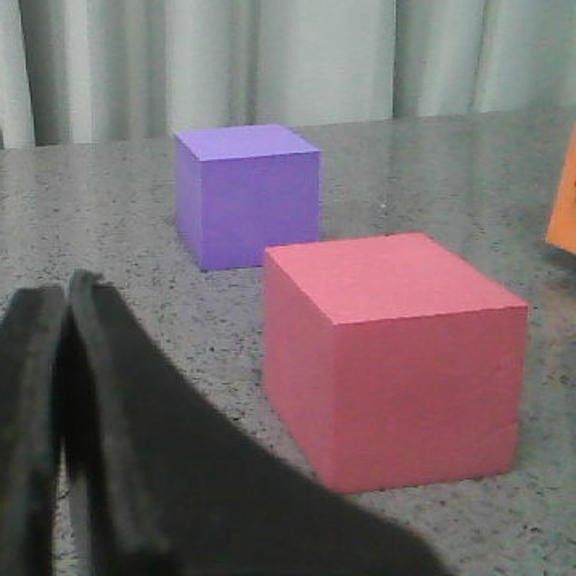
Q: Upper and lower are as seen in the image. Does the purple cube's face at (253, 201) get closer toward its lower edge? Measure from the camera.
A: No.
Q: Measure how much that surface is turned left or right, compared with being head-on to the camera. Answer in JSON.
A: {"direction": "right", "degrees": 18}
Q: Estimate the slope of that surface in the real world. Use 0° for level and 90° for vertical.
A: 90°.
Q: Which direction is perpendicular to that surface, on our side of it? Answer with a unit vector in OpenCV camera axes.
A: x=0.32, y=0.43, z=-0.84
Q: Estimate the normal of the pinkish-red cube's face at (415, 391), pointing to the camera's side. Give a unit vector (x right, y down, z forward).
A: x=0.30, y=0.43, z=-0.85
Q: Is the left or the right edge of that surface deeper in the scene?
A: The right edge.
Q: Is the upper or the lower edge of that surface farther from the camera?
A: The lower edge.
